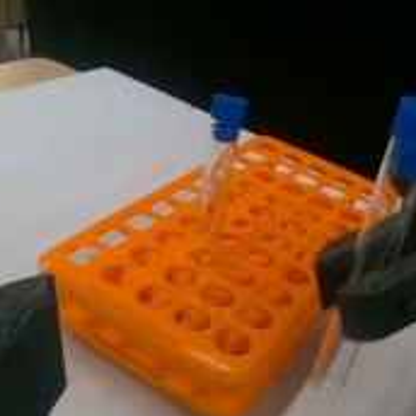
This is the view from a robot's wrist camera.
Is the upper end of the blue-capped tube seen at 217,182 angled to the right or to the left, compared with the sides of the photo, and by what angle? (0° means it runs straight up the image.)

To the right by 9°

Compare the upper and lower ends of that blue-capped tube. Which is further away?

The lower end

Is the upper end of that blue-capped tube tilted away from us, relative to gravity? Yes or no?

Yes

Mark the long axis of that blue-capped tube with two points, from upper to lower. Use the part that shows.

231,95 and 204,265

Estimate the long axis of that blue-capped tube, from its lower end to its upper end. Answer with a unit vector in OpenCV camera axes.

x=0.14, y=-0.91, z=-0.38

